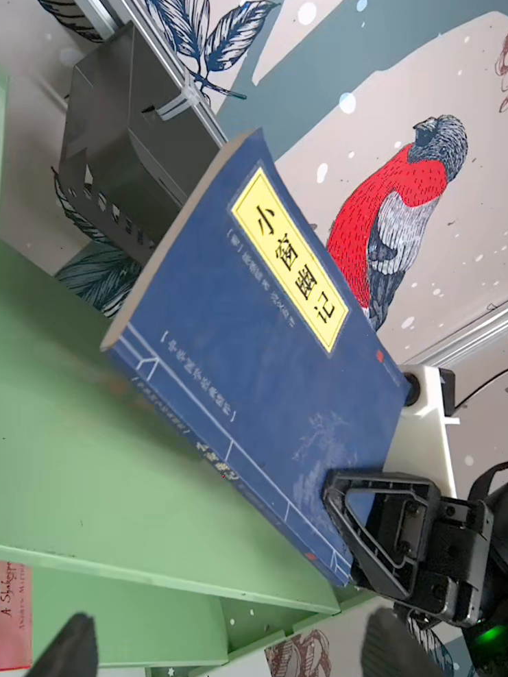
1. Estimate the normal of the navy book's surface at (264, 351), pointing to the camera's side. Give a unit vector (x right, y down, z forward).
x=0.71, y=-0.06, z=-0.70
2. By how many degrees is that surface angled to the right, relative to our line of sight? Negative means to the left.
47
